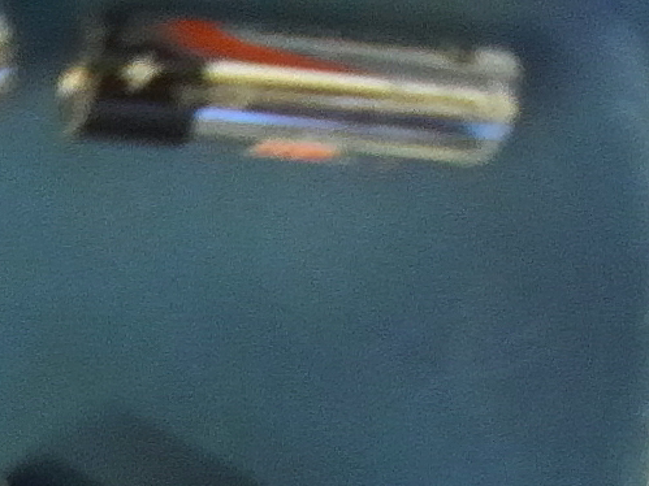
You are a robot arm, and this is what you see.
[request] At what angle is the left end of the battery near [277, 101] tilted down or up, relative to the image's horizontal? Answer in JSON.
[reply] {"direction": "up", "degrees": 2}
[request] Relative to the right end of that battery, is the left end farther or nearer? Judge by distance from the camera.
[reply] Nearer
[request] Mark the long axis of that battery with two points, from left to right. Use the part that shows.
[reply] [59, 91] and [517, 111]
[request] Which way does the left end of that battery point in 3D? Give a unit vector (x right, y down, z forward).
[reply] (-0.91, -0.10, -0.39)
